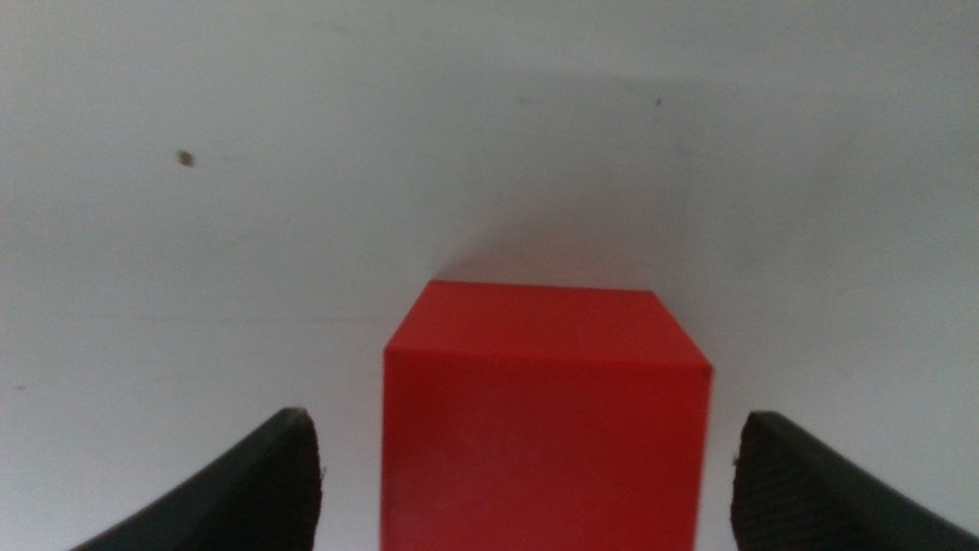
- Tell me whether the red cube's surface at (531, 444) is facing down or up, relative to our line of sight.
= down
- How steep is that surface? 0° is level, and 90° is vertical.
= 1 degree
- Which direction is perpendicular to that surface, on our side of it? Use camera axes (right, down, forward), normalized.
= (-0.01, 0.16, -0.99)
